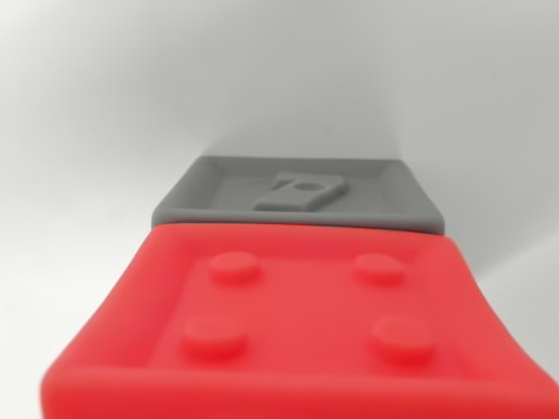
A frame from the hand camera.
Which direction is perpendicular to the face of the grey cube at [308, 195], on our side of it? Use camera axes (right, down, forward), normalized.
(0.01, -0.97, -0.25)
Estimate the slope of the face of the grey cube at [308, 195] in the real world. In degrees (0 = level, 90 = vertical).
88 degrees
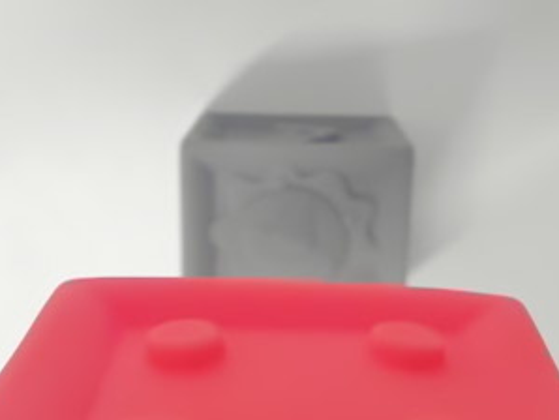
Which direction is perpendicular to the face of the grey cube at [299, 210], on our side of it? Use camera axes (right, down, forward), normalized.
(-0.03, 0.23, -0.97)
